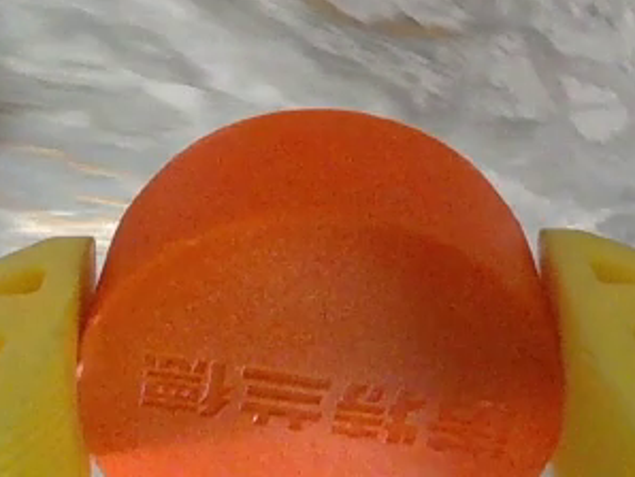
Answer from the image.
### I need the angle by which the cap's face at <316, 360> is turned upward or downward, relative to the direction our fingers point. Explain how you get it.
Normal (right, down, forward): (-0.01, 0.60, -0.80)
Fingers: (-0.02, -0.69, 0.73)
Result: Up by 7°.

